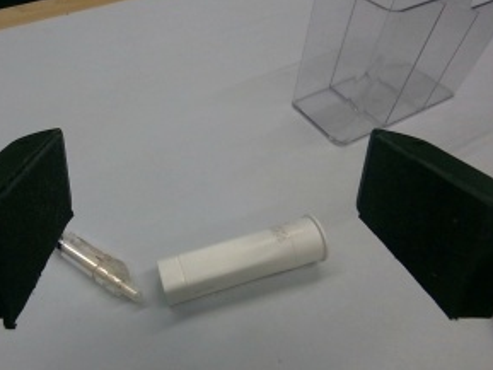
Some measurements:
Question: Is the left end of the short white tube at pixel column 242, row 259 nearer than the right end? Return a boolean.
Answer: True

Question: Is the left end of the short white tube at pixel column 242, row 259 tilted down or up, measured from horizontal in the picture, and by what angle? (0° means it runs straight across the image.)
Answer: 17° down

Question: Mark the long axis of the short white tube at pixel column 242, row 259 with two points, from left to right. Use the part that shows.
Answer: column 162, row 283 and column 324, row 234

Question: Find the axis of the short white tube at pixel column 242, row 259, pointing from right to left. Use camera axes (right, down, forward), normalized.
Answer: [-0.93, 0.27, -0.24]

